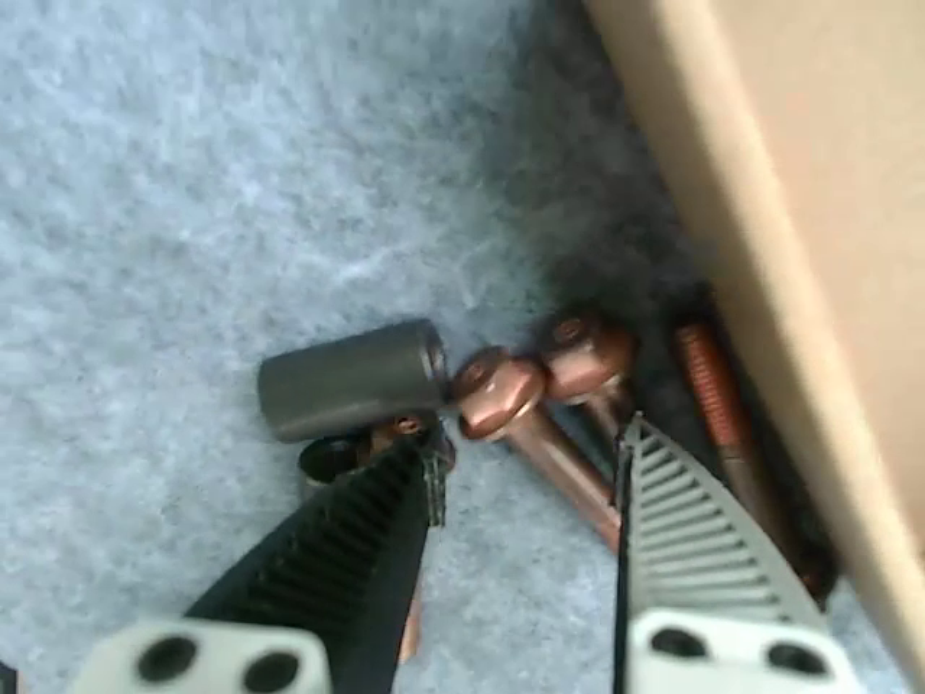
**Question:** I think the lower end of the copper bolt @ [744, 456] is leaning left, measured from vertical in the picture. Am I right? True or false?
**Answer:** false

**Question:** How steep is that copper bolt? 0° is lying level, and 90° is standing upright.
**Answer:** 6°

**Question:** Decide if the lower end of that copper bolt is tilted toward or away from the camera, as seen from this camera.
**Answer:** away

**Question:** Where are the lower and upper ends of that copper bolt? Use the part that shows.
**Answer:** [815, 603] and [681, 327]

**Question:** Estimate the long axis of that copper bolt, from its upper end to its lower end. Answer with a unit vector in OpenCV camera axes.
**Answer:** [0.49, 0.83, 0.27]

